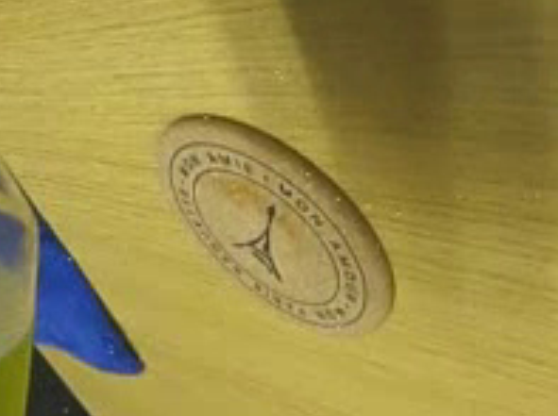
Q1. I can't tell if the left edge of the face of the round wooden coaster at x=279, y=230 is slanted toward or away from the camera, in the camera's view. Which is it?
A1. away

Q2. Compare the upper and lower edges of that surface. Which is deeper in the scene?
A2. lower

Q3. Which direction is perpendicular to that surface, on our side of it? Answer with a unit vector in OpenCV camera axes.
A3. [-0.59, 0.65, -0.48]

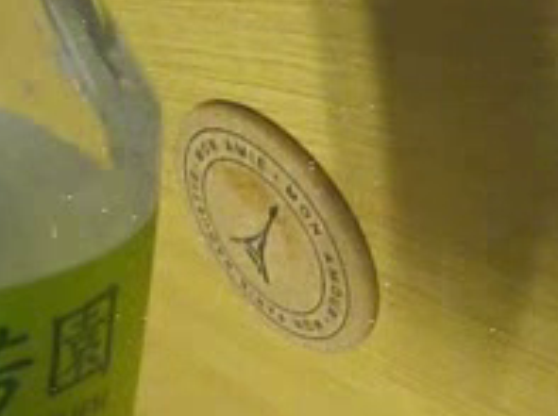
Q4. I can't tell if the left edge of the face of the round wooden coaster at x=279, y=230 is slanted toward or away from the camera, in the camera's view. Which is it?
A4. away

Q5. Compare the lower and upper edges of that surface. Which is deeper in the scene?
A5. lower

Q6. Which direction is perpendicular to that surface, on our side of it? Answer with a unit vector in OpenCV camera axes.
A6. [-0.73, 0.49, -0.47]

